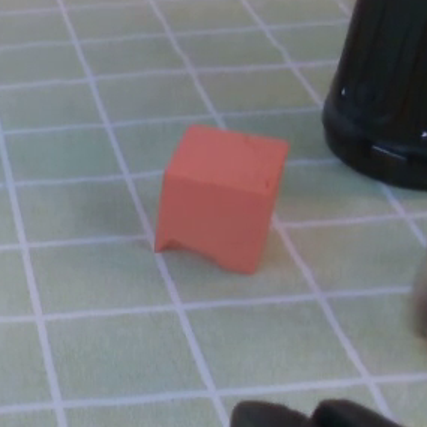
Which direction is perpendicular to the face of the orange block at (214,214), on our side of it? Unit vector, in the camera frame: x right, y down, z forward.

[-0.22, 0.55, -0.81]

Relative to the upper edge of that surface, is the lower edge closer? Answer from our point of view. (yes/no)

no

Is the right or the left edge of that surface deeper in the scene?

left

